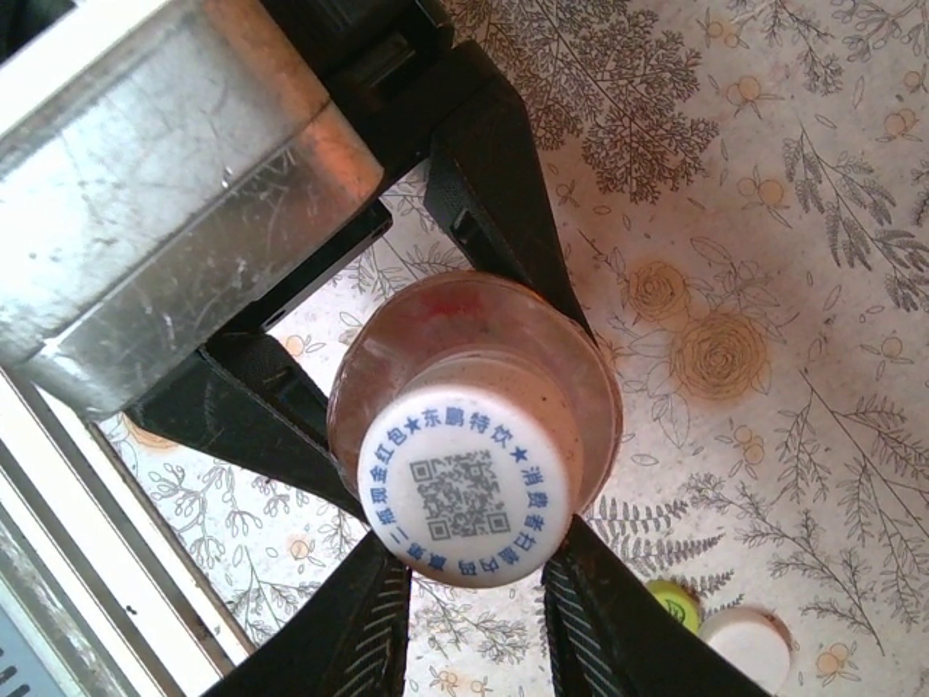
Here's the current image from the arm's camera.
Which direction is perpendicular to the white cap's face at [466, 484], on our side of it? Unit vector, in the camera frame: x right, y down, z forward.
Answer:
x=-0.18, y=0.22, z=-0.96
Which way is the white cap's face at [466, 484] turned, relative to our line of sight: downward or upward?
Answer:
Downward
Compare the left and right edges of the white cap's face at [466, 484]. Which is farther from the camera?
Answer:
The left edge
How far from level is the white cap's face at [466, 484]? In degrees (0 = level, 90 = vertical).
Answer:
13 degrees
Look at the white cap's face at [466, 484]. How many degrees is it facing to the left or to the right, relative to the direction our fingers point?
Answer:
To the left by 10 degrees
